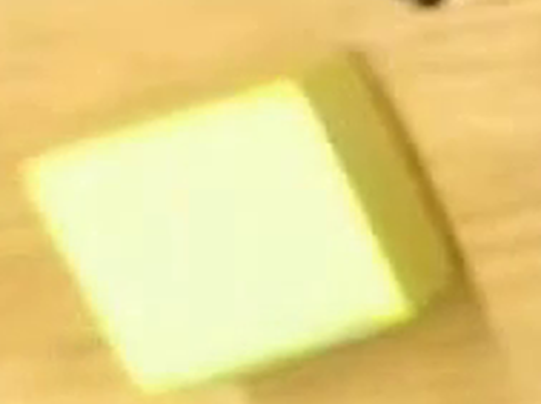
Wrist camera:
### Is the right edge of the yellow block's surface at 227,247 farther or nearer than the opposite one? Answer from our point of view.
Nearer

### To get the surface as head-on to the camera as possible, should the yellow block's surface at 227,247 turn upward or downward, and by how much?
Turn it up by 3°

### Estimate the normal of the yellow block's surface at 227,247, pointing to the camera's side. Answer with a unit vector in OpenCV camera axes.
x=-0.32, y=0.03, z=-0.95

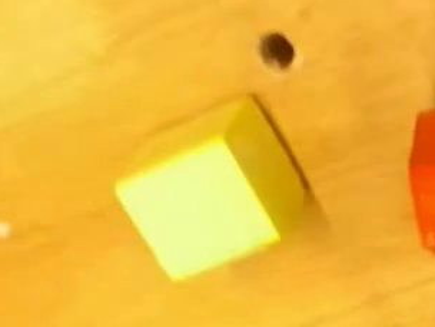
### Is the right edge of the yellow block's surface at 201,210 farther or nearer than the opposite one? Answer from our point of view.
Nearer

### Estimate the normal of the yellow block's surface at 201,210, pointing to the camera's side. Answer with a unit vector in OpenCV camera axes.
x=-0.38, y=0.28, z=-0.88

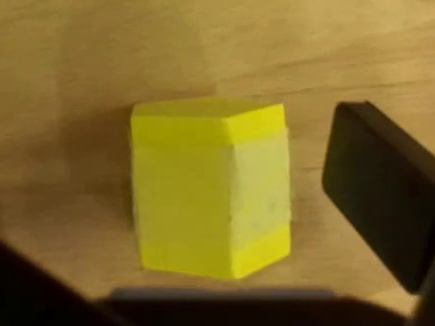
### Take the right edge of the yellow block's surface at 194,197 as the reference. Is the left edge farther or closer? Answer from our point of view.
Farther

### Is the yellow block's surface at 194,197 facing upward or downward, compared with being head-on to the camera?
Down

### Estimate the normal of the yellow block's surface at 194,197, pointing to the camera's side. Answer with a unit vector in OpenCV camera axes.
x=-0.25, y=0.19, z=-0.95

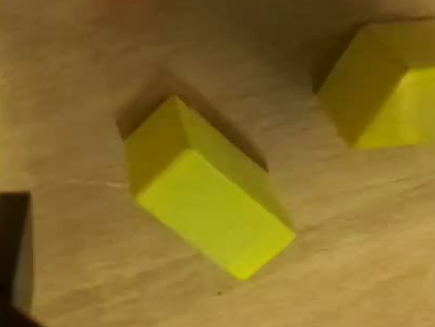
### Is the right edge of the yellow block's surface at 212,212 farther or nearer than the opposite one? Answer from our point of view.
Farther

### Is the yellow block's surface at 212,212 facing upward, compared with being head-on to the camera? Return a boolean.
False

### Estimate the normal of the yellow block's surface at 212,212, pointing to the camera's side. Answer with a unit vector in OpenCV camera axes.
x=0.20, y=0.48, z=-0.86

